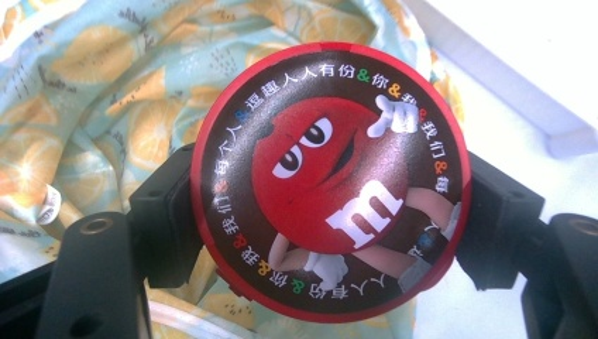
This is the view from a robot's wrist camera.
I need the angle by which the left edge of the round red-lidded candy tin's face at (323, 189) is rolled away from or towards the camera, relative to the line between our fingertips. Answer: 0°
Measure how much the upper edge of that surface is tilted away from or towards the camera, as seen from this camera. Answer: 8° towards the camera
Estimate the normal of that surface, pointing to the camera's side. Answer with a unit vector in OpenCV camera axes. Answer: [0.00, 0.07, -1.00]
